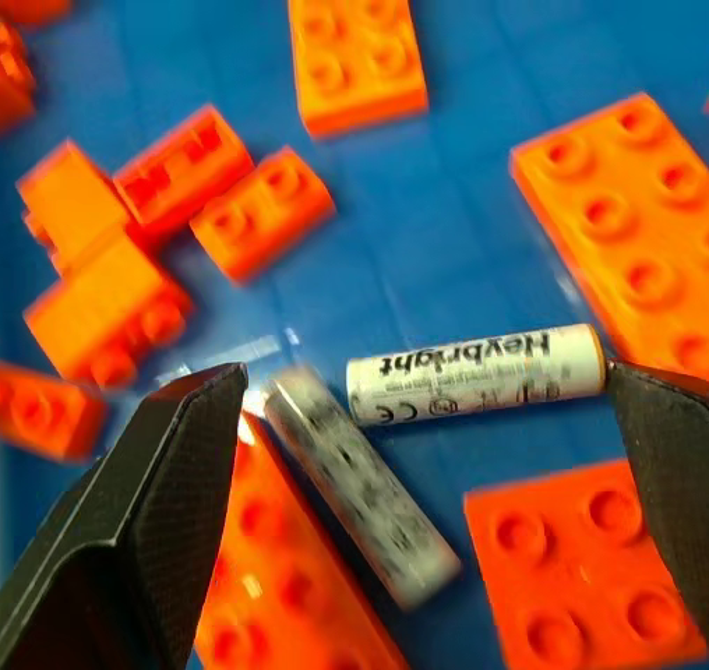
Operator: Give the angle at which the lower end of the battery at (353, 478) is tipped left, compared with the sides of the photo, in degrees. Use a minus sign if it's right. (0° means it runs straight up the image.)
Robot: -36
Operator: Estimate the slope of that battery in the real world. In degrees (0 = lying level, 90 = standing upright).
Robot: 2°
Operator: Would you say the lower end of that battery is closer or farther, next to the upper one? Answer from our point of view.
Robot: closer
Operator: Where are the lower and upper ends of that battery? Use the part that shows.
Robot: (436, 591) and (276, 375)
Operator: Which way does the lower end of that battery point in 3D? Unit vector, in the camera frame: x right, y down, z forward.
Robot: (0.59, 0.71, -0.39)
